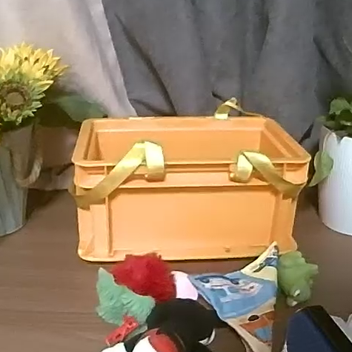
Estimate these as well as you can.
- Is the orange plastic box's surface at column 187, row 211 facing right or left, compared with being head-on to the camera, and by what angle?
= Right by 8 degrees
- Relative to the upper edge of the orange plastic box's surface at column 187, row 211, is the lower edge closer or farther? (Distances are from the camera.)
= Farther
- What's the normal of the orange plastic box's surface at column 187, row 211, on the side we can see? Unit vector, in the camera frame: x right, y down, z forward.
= (0.11, 0.46, -0.88)
